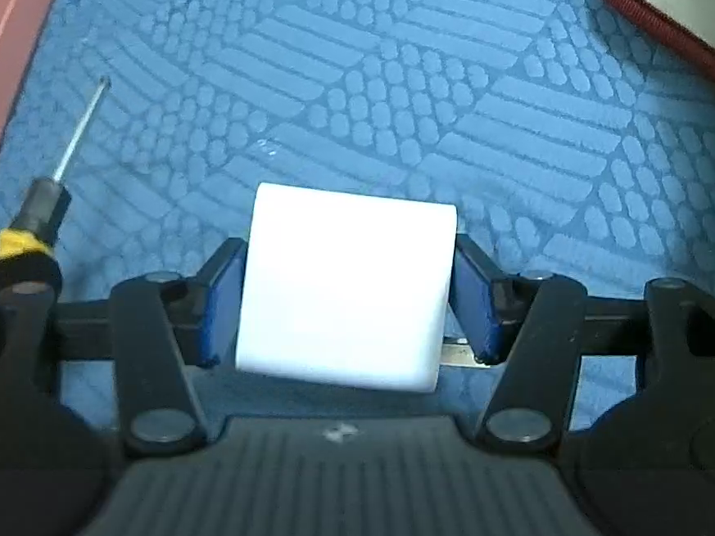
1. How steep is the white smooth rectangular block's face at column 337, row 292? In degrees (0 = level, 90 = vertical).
17°
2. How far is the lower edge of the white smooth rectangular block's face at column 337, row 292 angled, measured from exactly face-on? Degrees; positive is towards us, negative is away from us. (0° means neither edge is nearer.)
4
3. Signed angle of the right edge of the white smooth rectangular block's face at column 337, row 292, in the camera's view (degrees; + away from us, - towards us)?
-4
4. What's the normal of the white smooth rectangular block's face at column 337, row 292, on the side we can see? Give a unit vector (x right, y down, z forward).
x=-0.04, y=-0.11, z=-0.99
